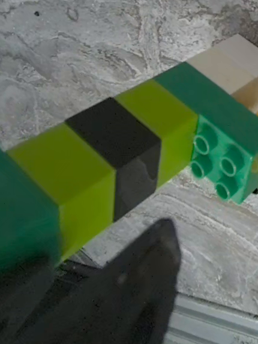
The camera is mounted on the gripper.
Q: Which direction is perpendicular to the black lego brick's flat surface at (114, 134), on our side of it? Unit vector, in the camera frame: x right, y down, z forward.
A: x=-0.02, y=-0.62, z=-0.78
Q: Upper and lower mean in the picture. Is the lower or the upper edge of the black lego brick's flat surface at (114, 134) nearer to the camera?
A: lower
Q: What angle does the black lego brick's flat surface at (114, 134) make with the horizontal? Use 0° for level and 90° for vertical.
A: 88 degrees
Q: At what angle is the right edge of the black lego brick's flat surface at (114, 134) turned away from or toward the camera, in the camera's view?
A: 2 degrees toward
